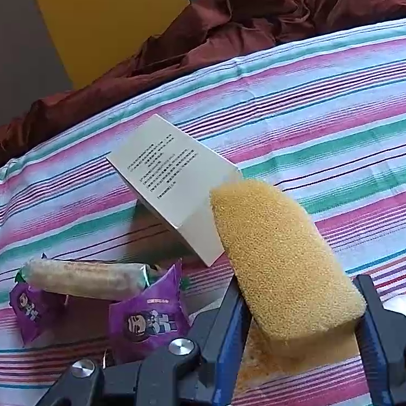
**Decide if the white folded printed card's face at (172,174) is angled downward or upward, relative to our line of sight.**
up

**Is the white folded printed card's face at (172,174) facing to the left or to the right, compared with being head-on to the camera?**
left

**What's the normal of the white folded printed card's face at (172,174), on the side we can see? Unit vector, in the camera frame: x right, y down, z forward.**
x=-0.35, y=-0.53, z=-0.77

